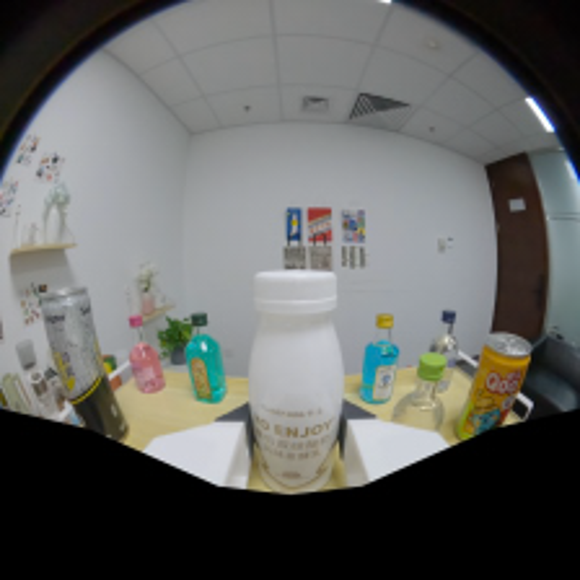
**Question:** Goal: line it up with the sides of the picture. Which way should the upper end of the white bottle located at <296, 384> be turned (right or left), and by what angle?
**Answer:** Turn it left by 1°

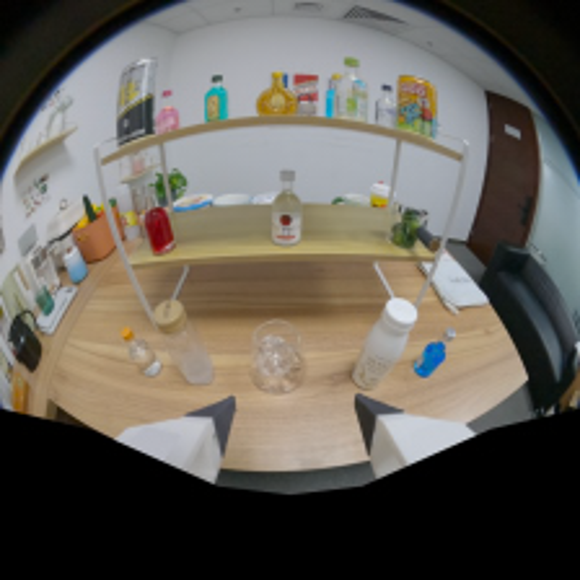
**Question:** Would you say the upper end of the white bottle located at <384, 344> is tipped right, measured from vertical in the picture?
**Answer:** Yep

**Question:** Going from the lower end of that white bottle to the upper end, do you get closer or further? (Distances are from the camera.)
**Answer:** Closer

